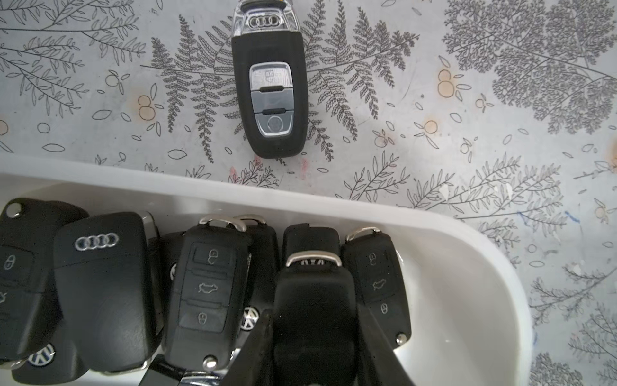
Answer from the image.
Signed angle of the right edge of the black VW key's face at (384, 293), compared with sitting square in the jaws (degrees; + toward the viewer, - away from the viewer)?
-12
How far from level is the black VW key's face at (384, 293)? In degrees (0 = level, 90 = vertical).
8 deg
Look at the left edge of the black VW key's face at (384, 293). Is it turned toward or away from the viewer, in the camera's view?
toward
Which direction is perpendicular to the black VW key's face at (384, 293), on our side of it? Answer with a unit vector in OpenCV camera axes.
x=0.19, y=0.00, z=-0.98
